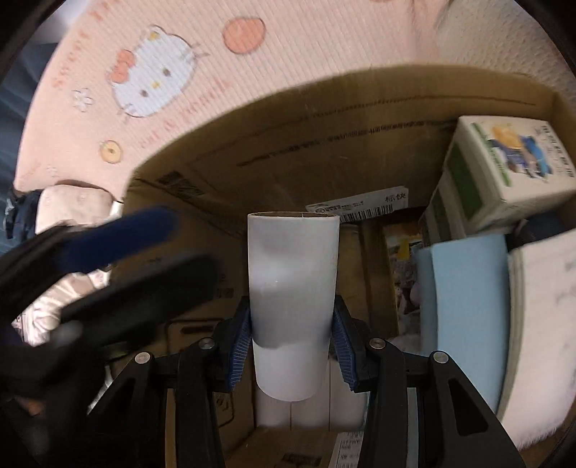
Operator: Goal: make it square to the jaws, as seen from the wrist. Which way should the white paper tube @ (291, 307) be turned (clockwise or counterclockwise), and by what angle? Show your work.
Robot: Ends: upper (294, 212); lower (287, 401)
Axis, lower to upper (right, down, forward): (0.03, -1.00, -0.03)
Fingers: (0.00, -0.22, 0.98)
Result: turn it CCW by 2 degrees
